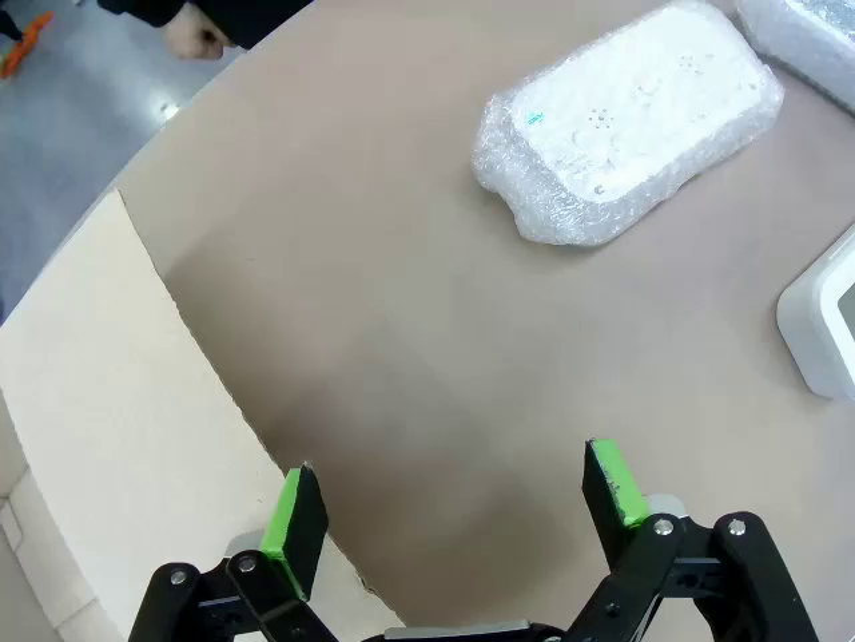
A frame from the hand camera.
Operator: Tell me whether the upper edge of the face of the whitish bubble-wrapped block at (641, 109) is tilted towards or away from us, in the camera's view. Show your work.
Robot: Normal (right, down, forward): (-0.17, -0.10, -0.98)
Result: Away from us.
